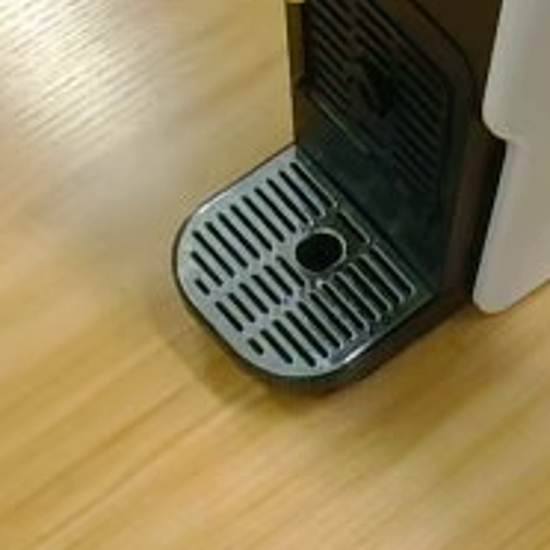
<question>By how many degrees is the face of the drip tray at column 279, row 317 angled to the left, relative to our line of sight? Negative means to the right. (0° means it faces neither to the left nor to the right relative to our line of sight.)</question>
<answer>3</answer>
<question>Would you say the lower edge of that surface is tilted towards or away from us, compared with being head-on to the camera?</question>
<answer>Towards.</answer>
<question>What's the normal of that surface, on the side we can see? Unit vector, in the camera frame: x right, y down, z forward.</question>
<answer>x=-0.04, y=-0.54, z=-0.84</answer>
